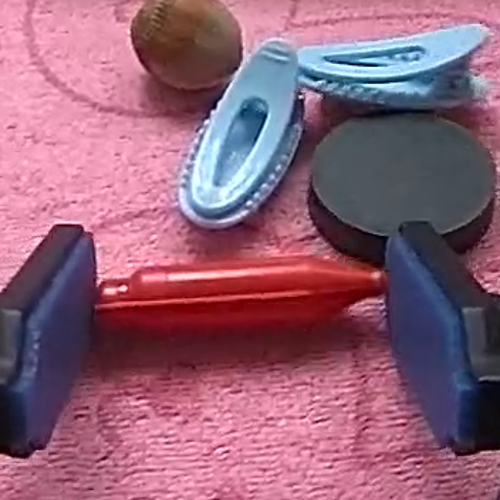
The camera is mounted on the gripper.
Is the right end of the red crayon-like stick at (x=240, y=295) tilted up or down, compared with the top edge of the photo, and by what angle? 4° up.
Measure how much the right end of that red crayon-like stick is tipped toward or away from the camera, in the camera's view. 2° toward the camera.
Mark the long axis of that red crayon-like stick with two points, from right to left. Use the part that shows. (x=383, y=283) and (x=96, y=304)
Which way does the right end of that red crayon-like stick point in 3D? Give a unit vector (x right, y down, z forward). x=1.00, y=-0.08, z=-0.03
